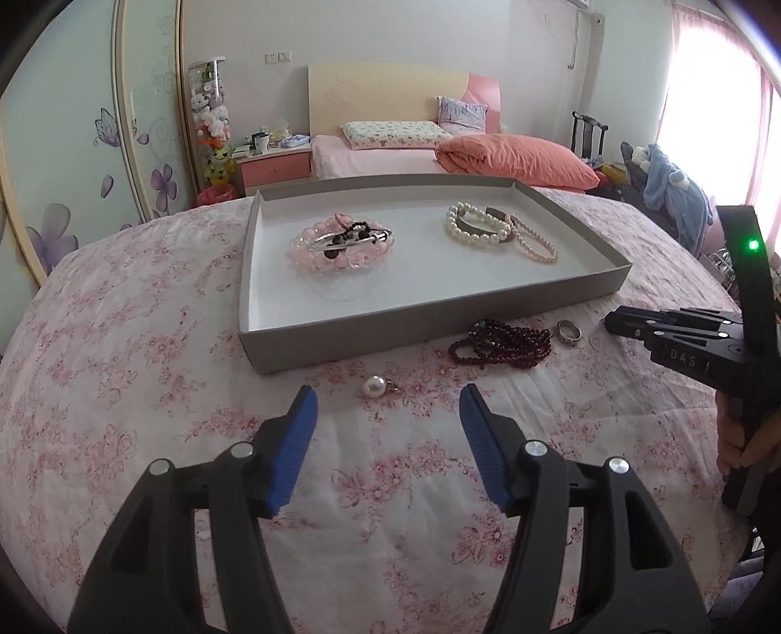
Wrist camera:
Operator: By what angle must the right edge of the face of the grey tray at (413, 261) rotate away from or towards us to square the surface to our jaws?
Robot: Turn it towards us by 3 degrees.
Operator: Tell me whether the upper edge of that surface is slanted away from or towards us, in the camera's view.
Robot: Away from us.
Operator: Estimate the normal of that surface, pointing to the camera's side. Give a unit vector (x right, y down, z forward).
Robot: [0.07, -0.68, -0.73]
